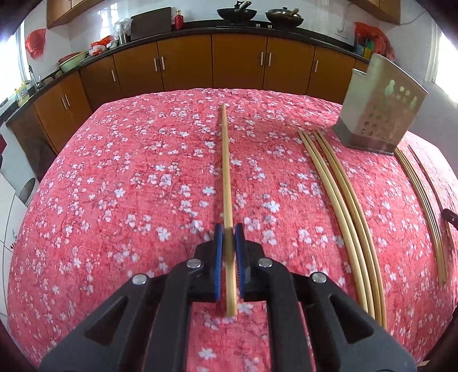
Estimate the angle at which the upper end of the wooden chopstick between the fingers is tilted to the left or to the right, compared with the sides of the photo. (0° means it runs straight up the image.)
2 degrees to the left

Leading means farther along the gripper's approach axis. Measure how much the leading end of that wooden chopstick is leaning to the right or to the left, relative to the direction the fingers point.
2 degrees to the left

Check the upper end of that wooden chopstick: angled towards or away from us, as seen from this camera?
Away from us

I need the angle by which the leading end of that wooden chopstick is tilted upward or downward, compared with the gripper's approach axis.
36 degrees upward

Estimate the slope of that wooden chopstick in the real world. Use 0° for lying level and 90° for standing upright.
1 degree

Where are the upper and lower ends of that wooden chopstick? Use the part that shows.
column 223, row 104 and column 232, row 316

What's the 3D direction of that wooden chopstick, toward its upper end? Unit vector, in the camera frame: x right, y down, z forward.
[-0.04, -0.78, 0.63]

